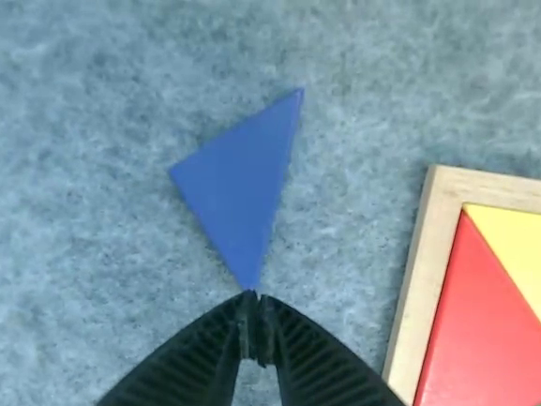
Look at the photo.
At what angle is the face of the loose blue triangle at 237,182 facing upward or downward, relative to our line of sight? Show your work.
Normal (right, down, forward): (-0.14, 0.14, -0.98)
Result: downward by 5°

